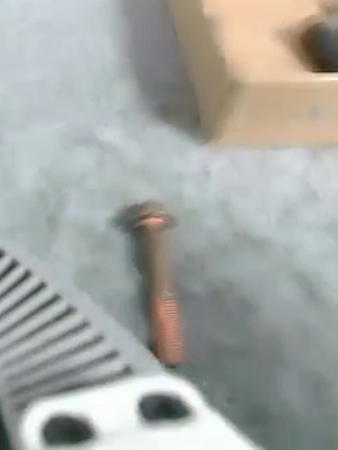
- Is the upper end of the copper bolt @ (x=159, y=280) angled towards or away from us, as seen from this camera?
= away
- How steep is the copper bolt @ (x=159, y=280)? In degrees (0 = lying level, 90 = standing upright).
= 3 degrees
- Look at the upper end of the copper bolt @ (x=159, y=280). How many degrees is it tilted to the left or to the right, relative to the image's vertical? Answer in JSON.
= {"direction": "left", "degrees": 7}
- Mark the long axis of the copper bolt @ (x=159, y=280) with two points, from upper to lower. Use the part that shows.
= (x=149, y=202) and (x=169, y=363)
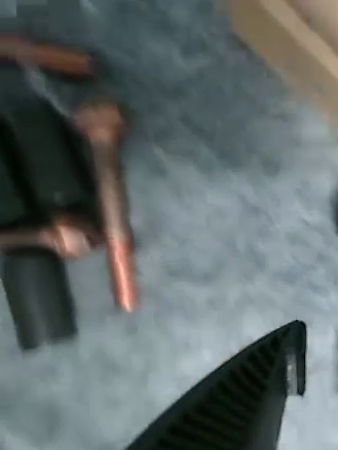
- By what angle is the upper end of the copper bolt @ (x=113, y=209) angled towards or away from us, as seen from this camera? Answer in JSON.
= {"direction": "towards", "degrees": 5}
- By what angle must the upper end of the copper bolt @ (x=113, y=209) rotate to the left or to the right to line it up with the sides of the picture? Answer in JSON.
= {"turn": "right", "degrees": 9}
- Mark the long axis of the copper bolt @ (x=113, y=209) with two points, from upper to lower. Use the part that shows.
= (x=96, y=100) and (x=130, y=312)
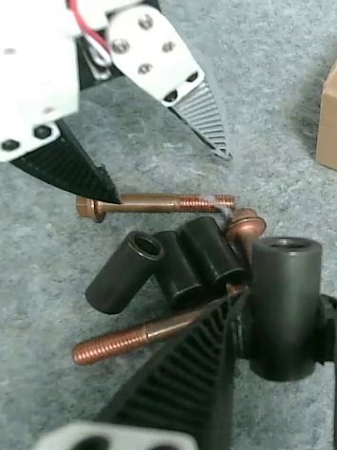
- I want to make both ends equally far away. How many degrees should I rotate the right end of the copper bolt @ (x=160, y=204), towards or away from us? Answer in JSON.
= {"turn": "away", "degrees": 9}
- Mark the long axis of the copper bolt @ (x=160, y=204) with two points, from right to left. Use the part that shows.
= (x=235, y=201) and (x=76, y=207)
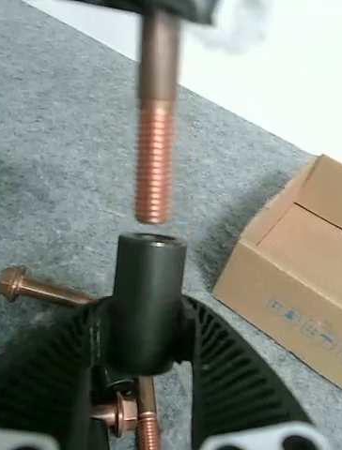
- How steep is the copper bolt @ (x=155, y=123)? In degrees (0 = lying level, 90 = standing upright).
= 63 degrees
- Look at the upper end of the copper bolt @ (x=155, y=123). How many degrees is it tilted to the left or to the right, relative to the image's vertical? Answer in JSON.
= {"direction": "right", "degrees": 3}
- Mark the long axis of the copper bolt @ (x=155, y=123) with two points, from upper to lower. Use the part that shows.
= (x=162, y=10) and (x=150, y=223)
